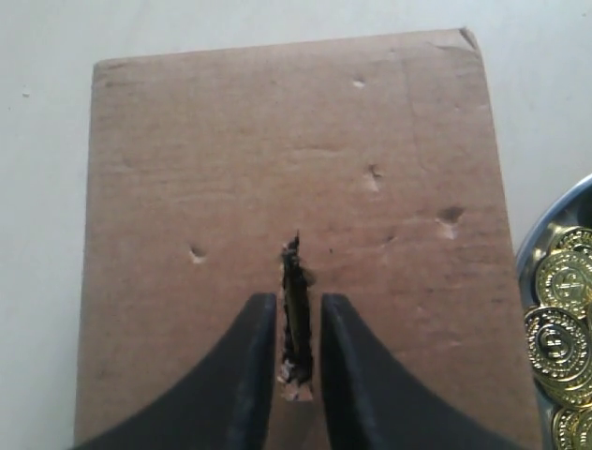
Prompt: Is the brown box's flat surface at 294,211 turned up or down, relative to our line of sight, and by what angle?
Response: 12 degrees up

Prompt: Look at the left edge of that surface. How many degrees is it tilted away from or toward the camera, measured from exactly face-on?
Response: 6 degrees away from the camera

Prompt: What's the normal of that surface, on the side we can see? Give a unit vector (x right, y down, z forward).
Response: (-0.11, -0.18, -0.98)

